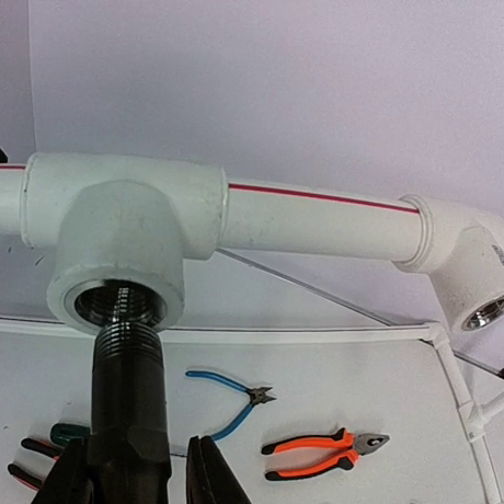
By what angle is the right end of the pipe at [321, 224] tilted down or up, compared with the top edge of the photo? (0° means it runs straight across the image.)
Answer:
Down by 7 deg.
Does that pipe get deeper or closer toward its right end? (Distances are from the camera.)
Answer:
Deeper.
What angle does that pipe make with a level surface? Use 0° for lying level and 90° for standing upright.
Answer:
1 deg.
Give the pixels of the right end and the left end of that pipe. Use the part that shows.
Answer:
[421, 238] and [221, 213]
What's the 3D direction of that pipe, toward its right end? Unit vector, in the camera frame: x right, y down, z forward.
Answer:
x=0.93, y=0.07, z=0.36
